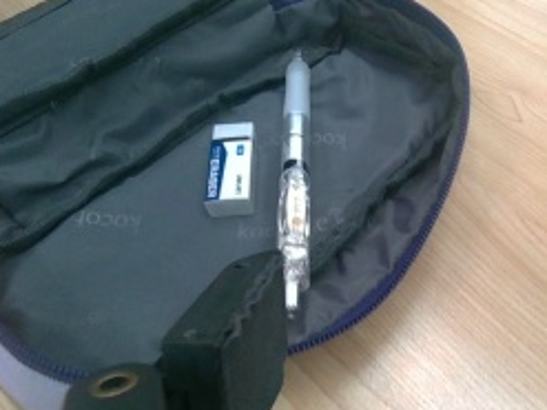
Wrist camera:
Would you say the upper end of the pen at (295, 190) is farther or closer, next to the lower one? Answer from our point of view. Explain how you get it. Ends: upper (296, 51); lower (295, 320)
Axis, lower to upper (right, down, forward): x=0.03, y=-0.79, z=0.61
Result: farther
